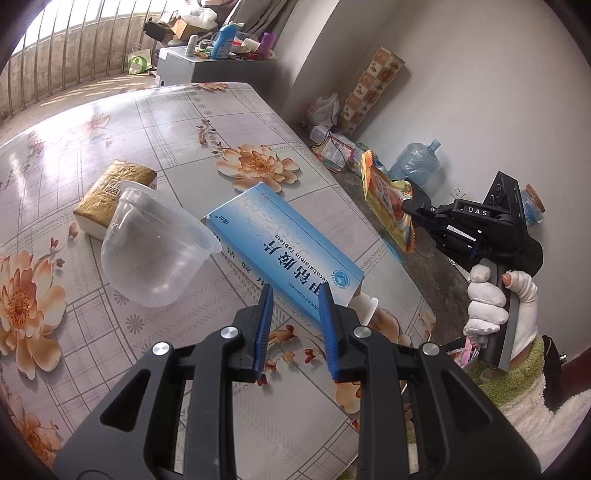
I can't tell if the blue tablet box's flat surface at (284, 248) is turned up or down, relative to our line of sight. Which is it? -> up
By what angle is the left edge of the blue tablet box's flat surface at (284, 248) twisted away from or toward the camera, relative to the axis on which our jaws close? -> 22 degrees toward the camera
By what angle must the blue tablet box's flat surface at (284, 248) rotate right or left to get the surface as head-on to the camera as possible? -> turn it 24 degrees left
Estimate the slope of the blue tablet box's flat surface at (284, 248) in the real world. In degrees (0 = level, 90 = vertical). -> 1 degree
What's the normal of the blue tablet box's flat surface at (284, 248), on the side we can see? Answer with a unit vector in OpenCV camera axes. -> (0.39, -0.53, -0.76)
